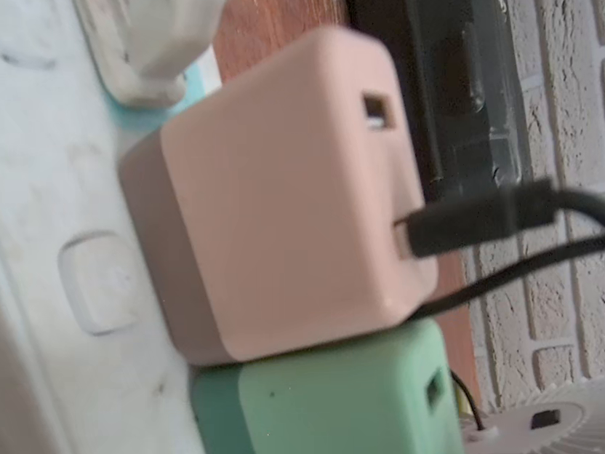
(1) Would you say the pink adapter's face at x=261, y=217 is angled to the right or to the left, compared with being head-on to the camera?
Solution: left
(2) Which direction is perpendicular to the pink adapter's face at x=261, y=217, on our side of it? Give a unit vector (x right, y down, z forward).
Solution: [-0.38, 0.08, -0.92]
